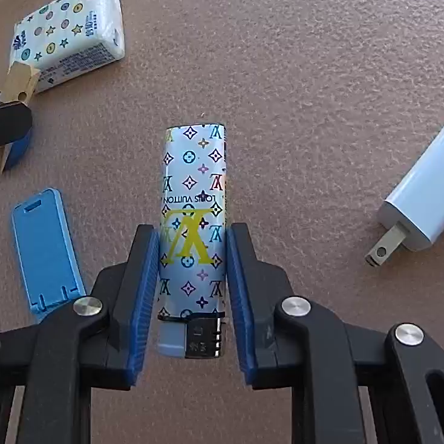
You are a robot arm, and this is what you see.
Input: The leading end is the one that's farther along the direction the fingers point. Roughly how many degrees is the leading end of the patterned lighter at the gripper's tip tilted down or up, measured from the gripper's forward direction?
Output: Up by 55 degrees
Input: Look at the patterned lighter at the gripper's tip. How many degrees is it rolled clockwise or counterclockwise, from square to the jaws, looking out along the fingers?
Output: Counterclockwise by 2 degrees
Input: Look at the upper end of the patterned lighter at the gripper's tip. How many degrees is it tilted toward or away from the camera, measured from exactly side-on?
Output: Away from the camera by 6 degrees
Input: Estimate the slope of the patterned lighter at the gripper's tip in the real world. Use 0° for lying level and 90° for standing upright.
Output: 2 degrees
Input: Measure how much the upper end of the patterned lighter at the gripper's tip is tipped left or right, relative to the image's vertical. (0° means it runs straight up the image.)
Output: Left by 1 degree
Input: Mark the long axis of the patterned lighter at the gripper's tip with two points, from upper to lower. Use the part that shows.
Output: <189, 123> and <194, 357>
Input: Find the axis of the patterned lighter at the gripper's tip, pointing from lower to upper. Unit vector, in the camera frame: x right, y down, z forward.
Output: [-0.04, -0.99, 0.14]
